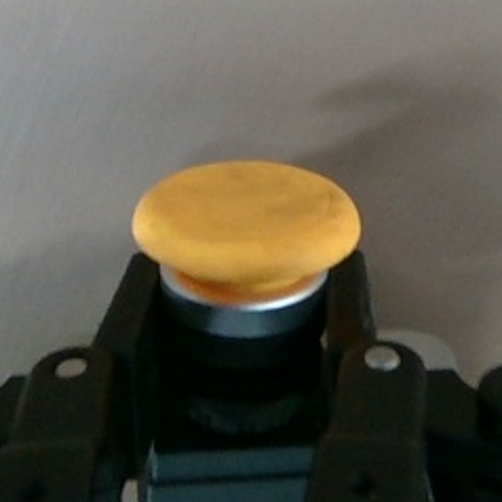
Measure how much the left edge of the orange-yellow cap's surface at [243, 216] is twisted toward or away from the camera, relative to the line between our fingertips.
Away from the camera by 2°.
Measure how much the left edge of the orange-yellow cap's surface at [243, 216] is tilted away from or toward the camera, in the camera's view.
Away from the camera by 8°.
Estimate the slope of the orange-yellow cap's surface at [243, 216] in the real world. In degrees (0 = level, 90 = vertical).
75°.
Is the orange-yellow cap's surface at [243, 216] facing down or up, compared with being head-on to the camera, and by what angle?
Up by 56°.
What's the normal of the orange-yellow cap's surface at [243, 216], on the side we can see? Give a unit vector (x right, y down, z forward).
[-0.07, -0.81, -0.59]
